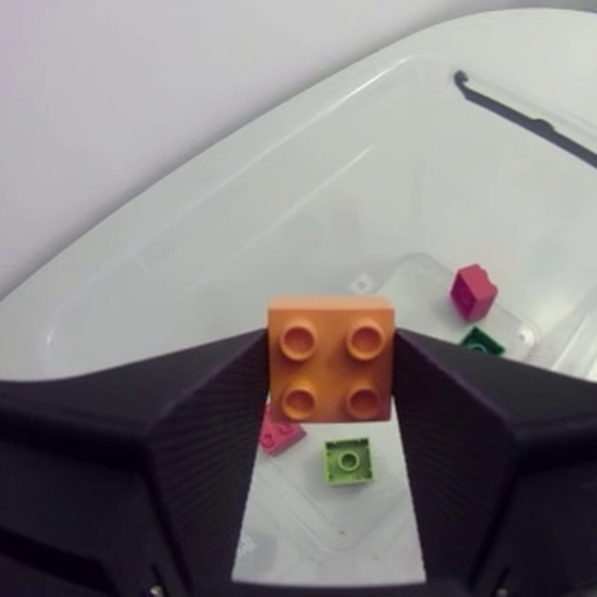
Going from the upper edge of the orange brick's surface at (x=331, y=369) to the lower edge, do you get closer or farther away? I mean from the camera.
Farther away.

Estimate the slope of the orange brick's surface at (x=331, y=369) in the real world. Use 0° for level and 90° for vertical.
35°.

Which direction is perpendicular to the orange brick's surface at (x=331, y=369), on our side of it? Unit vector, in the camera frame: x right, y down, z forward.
(-0.04, 0.11, -0.99)

